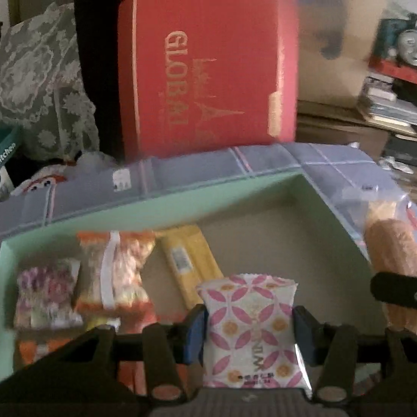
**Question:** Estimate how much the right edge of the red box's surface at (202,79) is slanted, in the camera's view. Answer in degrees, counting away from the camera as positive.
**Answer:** 3

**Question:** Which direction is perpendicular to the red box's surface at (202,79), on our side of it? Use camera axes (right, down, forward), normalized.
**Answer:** x=0.08, y=0.42, z=-0.90

